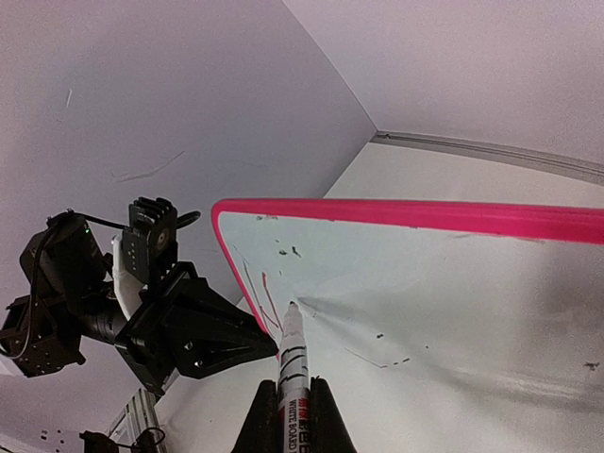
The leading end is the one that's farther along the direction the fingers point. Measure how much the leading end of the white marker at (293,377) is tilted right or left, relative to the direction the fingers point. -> 0 degrees.
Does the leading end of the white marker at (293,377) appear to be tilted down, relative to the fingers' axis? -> Yep.
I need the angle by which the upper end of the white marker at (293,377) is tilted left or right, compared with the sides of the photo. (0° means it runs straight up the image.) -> 0 degrees.
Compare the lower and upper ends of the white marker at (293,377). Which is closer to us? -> The lower end.
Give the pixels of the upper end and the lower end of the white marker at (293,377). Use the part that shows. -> (294,302) and (293,452)
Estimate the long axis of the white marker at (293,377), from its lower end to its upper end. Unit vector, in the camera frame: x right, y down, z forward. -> x=-0.02, y=-0.23, z=0.97
